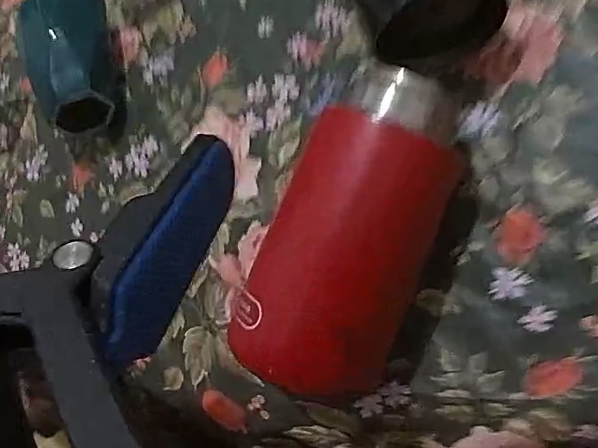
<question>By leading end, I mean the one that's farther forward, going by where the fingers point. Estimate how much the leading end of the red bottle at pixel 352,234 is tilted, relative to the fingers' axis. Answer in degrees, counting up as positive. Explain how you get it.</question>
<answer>Ends: upper 415,73; lower 290,392
Axis, lower to upper (right, down, forward): x=0.38, y=-0.92, z=-0.02
Fingers: x=0.22, y=-0.62, z=0.75
Result: 47</answer>
